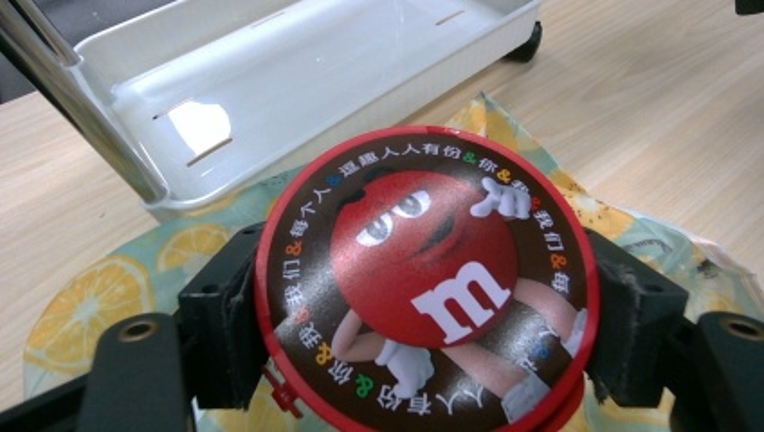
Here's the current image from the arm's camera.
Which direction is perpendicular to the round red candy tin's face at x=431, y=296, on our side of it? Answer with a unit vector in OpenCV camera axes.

x=-0.01, y=-0.43, z=-0.91

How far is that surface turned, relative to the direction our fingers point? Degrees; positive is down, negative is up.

-43

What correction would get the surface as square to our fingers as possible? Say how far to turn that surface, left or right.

0°

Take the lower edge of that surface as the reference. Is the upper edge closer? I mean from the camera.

No

